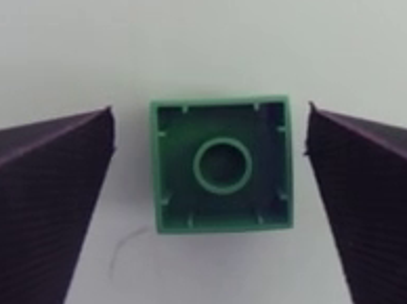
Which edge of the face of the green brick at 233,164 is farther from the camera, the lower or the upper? Lower.
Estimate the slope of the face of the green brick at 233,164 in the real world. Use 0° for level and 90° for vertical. 5°.
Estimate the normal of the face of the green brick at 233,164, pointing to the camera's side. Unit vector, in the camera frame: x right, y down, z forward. (-0.02, 0.22, -0.97)
